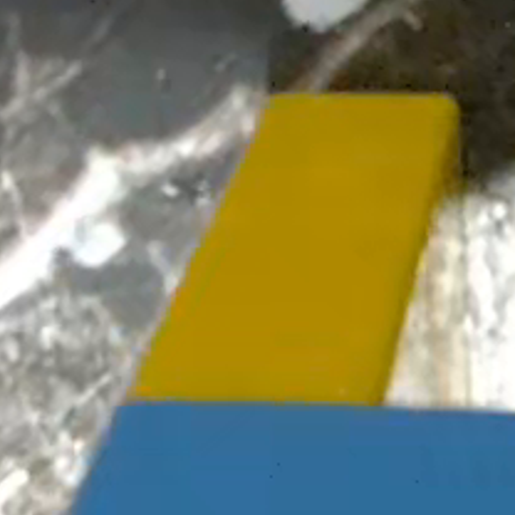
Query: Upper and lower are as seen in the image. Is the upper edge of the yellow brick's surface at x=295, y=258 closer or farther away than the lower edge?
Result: Farther away.
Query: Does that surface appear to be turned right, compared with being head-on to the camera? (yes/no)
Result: No.
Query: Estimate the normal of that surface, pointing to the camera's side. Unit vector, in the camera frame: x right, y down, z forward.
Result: x=-0.10, y=-0.83, z=-0.56
